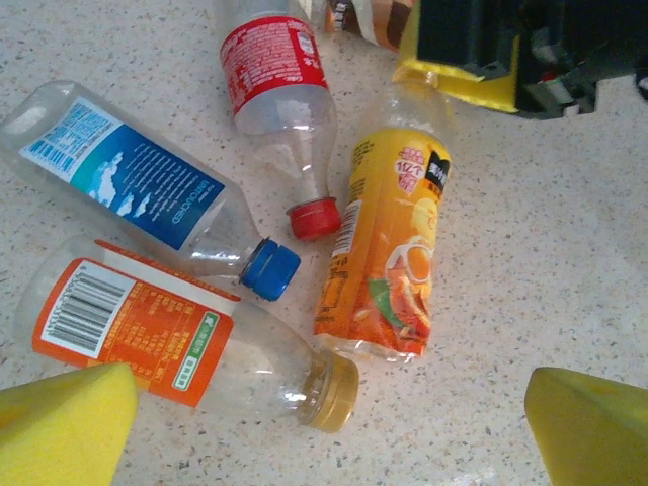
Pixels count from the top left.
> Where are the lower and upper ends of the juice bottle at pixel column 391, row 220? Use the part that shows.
column 367, row 356 and column 415, row 75
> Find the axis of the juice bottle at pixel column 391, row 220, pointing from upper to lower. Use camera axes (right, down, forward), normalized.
(-0.21, 0.92, -0.33)
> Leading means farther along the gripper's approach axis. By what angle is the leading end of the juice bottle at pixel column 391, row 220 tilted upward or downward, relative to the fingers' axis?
43° upward.
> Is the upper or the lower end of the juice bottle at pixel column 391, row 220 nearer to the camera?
The lower end.
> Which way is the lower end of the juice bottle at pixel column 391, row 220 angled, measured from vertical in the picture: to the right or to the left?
To the left.
